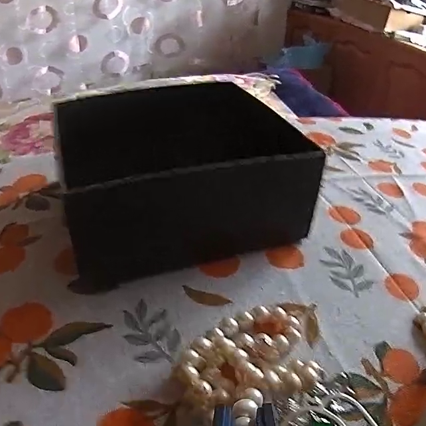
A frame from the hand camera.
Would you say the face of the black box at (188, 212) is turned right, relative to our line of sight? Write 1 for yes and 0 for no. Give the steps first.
Normal (right, down, forward): (0.36, 0.55, -0.75)
Result: 1

